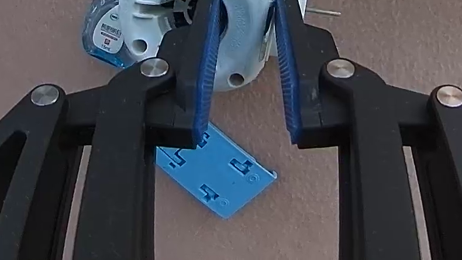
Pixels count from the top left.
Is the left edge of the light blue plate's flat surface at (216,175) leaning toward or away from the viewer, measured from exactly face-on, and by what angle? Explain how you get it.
Normal (right, down, forward): x=-0.12, y=0.30, z=-0.95
Result: Away by 10 deg
